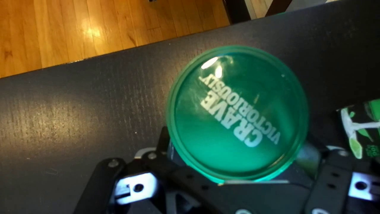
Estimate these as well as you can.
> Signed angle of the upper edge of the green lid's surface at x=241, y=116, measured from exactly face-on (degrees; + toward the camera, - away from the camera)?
-7
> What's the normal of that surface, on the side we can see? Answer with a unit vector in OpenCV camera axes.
x=-0.03, y=-0.16, z=-0.99
